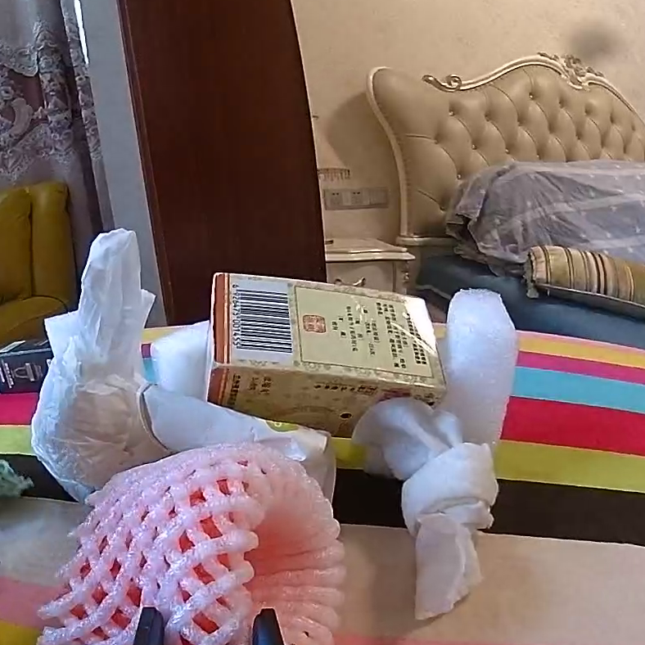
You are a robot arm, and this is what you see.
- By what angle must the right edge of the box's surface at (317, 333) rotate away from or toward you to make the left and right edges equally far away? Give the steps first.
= Normal (right, down, forward): x=0.27, y=-0.60, z=-0.75
Result: turn it 19° toward me
